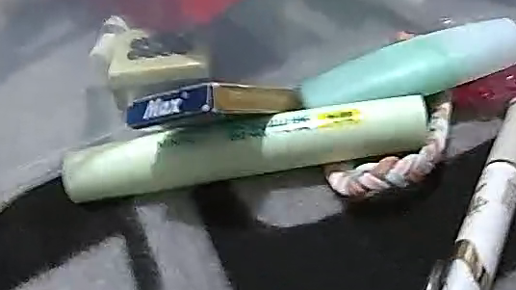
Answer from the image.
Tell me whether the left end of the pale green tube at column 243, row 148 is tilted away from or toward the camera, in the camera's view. away from the camera
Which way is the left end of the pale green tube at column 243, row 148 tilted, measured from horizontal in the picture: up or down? down
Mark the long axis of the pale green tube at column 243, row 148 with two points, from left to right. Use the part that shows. column 62, row 179 and column 427, row 122
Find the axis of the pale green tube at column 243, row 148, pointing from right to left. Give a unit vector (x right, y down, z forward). (-0.98, 0.14, 0.12)
